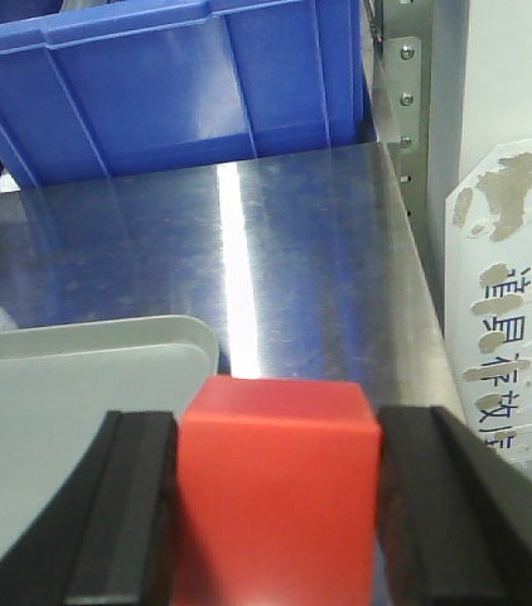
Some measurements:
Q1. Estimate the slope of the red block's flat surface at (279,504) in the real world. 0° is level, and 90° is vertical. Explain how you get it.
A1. Normal (right, down, forward): x=0.00, y=0.16, z=-0.99
Up: x=-0.16, y=-0.72, z=-0.67
Result: 57 deg

